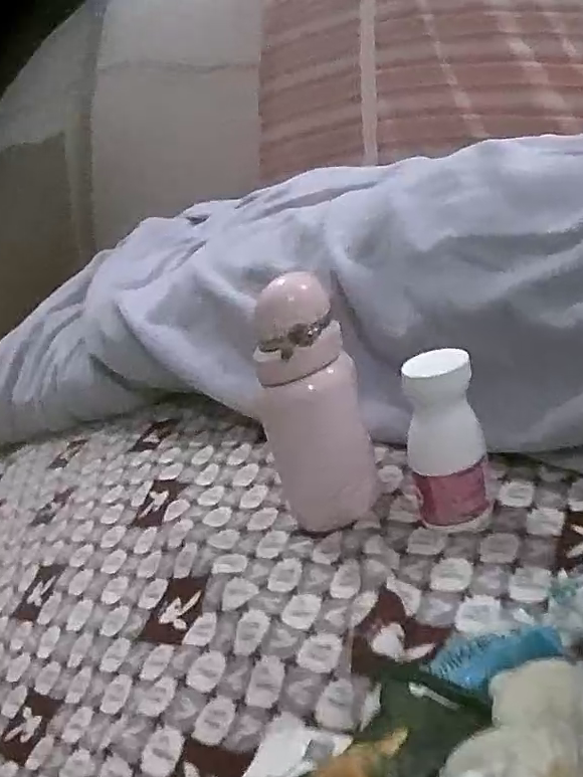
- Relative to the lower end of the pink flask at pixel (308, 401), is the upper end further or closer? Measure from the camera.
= Closer.
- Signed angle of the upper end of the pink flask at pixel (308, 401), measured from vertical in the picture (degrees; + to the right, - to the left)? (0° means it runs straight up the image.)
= -12
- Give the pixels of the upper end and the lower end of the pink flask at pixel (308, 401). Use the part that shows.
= (287, 273) and (341, 528)
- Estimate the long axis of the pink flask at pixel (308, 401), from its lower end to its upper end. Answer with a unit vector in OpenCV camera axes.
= [-0.28, -0.93, -0.24]
